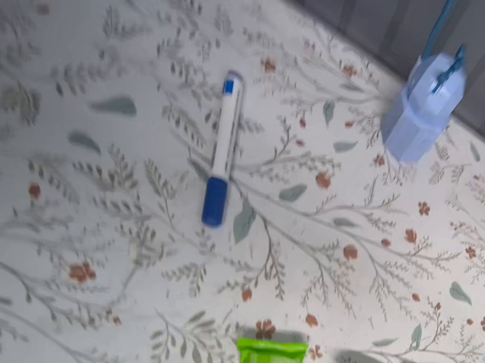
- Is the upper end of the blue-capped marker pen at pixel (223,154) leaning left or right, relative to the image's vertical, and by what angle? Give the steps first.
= Ends: upper (236,73); lower (211,227)
Result: right by 9 degrees
